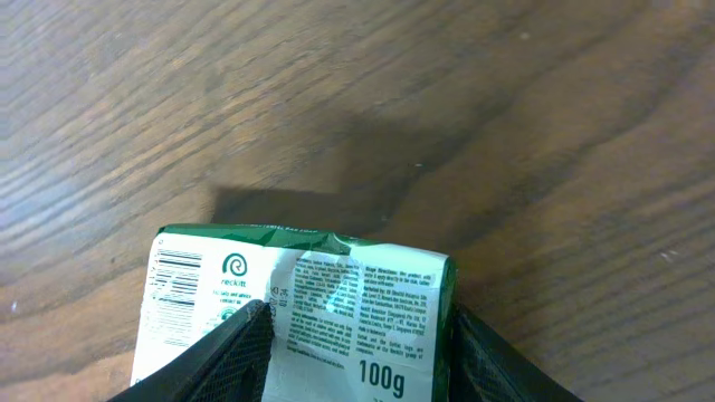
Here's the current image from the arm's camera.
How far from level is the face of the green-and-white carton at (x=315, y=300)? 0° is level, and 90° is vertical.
4°

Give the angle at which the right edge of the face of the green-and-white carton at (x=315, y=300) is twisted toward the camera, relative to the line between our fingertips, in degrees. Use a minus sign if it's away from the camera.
19

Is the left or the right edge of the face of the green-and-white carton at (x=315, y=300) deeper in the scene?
The left edge

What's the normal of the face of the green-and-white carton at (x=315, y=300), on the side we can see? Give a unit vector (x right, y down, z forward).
x=-0.32, y=-0.10, z=-0.94

